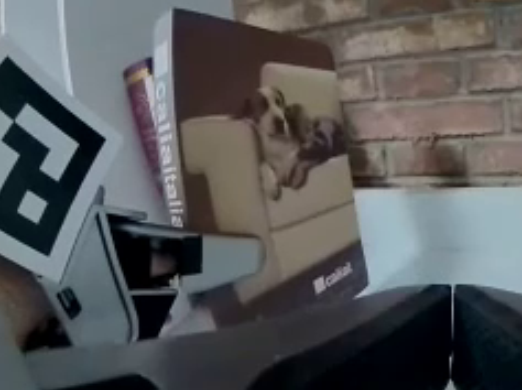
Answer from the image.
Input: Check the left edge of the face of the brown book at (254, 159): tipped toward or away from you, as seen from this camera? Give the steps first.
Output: Normal (right, down, forward): x=0.58, y=0.00, z=-0.82
Result: toward me
